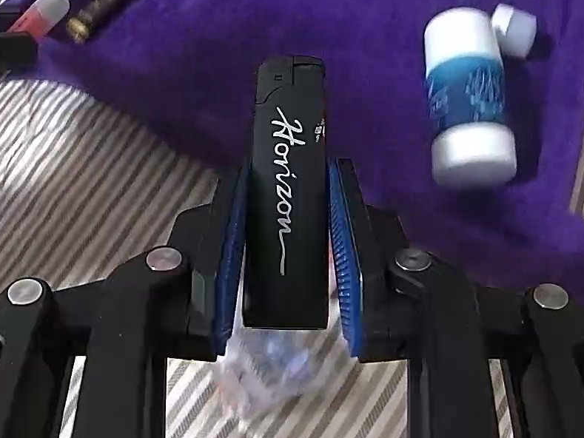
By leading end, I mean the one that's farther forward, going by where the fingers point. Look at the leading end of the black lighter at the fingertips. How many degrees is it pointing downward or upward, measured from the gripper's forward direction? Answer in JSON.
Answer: {"direction": "up", "degrees": 45}
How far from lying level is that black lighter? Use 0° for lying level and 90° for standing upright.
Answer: 6°
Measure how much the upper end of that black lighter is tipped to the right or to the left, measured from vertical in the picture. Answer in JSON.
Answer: {"direction": "right", "degrees": 1}
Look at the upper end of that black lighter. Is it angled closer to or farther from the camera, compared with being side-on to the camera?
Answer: farther
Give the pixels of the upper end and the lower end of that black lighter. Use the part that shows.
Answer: (x=292, y=56) and (x=285, y=331)
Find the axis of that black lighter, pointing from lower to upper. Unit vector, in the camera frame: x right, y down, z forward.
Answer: [0.02, -0.99, 0.17]
